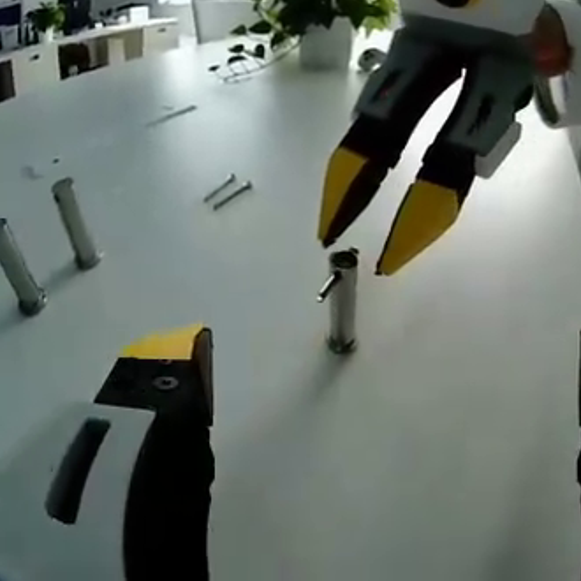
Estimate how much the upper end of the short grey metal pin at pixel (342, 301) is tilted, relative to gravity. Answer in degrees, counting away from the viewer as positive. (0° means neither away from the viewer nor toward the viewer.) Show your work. Ends: upper (343, 248); lower (342, 353)
Axis, lower to upper (right, down, forward): (-0.07, -0.70, -0.71)
Up: (-0.05, -0.71, -0.70)
Result: -1
